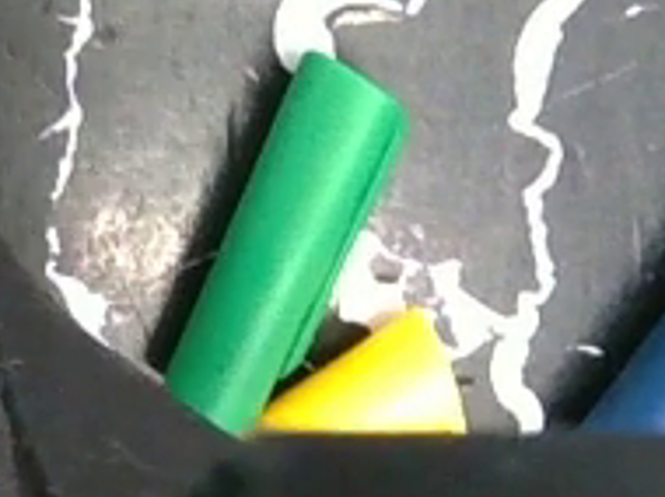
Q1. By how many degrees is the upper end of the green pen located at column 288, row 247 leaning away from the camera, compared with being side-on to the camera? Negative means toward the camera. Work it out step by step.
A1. Ends: upper column 365, row 71; lower column 211, row 423
Axis, lower to upper (right, down, forward): [0.39, -0.89, -0.23]
Result: -14

